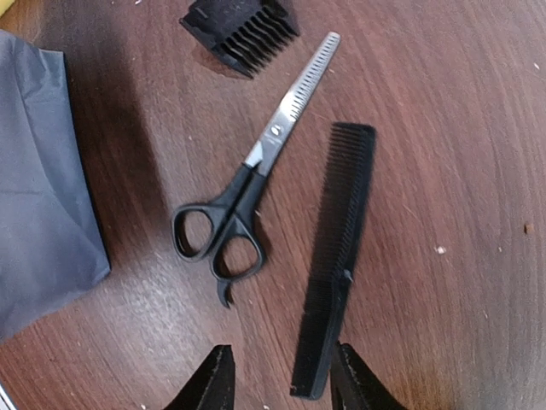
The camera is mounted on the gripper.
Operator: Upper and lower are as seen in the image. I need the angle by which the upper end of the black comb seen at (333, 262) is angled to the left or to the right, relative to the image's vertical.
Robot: 10° right
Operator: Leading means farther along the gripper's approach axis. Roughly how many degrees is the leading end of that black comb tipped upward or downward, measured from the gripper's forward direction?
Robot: 69° up
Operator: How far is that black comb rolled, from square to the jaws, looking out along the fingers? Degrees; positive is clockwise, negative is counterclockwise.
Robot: 10
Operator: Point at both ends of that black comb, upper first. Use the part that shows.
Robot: (353, 123) and (303, 398)
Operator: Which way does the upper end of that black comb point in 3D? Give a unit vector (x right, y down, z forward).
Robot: x=0.14, y=-0.99, z=-0.05
